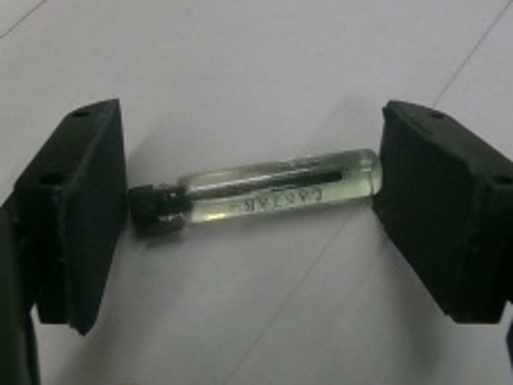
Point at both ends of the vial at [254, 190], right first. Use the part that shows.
[381, 171] and [130, 209]

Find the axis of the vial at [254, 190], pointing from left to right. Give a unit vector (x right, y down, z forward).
(0.98, -0.15, 0.11)

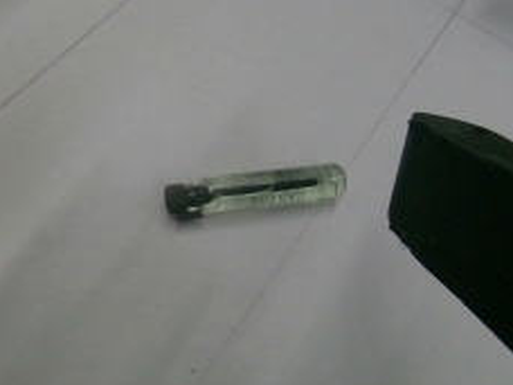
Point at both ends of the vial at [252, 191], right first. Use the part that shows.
[345, 179] and [165, 203]

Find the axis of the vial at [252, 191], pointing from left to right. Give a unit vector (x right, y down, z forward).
(0.92, -0.13, 0.36)

